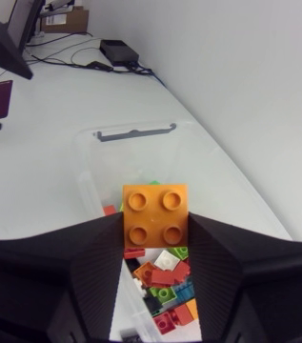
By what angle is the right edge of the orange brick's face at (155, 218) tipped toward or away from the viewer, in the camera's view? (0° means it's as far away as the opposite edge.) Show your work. Normal (right, down, forward): [-0.03, -0.13, -0.99]
Result: 0°
